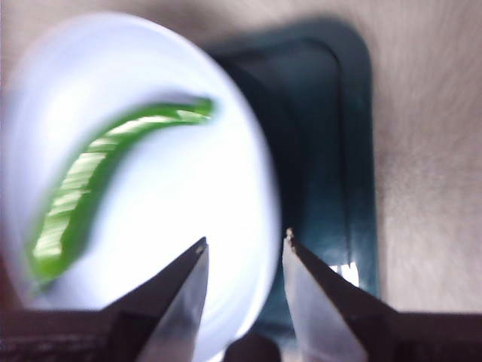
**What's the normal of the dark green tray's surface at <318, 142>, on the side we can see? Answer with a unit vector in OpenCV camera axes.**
[-0.47, 0.12, -0.88]

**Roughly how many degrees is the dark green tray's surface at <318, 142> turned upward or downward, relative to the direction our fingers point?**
14° up

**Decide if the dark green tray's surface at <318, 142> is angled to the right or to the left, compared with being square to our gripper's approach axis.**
left

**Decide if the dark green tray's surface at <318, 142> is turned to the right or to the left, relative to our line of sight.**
left

